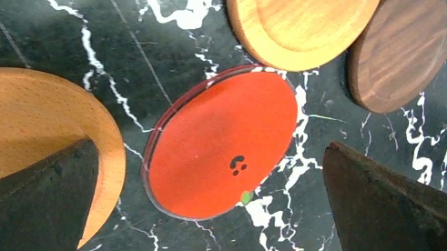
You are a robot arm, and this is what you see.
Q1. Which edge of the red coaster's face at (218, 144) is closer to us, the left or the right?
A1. left

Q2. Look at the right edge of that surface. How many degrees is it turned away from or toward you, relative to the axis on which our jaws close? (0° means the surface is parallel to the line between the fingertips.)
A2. 30 degrees away

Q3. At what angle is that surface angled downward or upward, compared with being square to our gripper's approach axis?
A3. 22 degrees up

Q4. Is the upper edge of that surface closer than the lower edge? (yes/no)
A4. yes

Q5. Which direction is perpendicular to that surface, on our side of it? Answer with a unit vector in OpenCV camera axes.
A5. [0.51, 0.47, -0.72]

